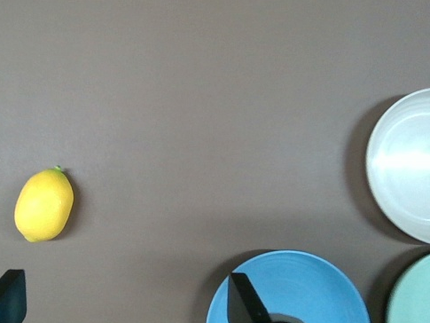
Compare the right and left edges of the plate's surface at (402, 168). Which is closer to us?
the left edge

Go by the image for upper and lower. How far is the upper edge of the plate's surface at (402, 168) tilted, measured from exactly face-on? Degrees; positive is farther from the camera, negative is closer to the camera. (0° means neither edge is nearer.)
4

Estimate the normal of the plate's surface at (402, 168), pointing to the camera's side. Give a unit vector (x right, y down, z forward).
x=0.22, y=-0.07, z=-0.97

